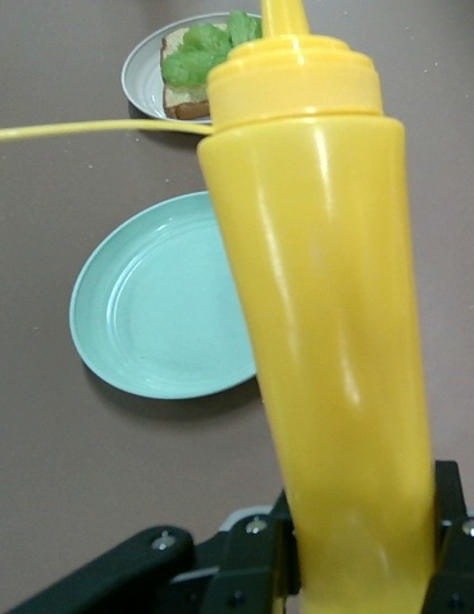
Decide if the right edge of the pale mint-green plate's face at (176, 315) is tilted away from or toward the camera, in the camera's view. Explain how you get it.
Normal (right, down, forward): [-0.27, -0.51, -0.82]
Result: toward the camera

